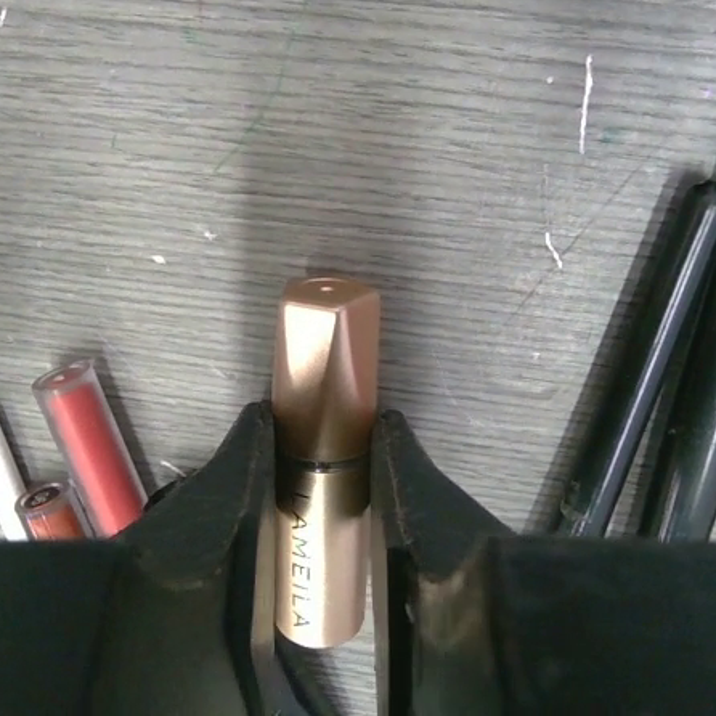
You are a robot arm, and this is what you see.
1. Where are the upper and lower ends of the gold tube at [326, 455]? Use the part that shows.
[330, 278] and [321, 648]
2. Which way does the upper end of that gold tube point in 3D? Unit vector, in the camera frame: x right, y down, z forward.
[0.04, -0.94, -0.33]
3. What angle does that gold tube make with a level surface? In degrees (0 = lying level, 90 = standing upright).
5°
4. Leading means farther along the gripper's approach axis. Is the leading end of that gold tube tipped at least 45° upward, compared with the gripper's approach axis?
yes
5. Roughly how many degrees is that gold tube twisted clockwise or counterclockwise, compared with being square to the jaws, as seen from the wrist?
clockwise by 2°
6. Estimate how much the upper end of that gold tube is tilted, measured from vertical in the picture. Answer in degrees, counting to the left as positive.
-1
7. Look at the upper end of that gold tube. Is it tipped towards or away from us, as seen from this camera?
towards us
